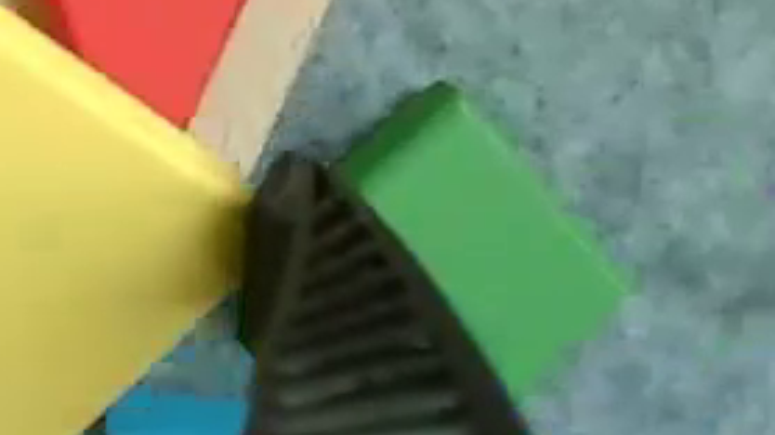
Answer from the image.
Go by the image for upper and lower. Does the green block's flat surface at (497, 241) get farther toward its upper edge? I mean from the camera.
nope
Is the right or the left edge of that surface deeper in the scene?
the right edge
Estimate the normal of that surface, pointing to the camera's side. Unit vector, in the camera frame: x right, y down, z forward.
[0.40, 0.32, -0.86]
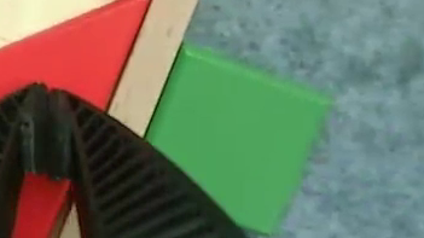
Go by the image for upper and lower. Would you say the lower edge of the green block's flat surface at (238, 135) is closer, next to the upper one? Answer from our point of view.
nope
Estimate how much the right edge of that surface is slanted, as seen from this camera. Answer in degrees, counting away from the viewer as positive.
13
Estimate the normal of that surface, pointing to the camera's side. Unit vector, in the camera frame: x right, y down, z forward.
[0.18, 0.33, -0.93]
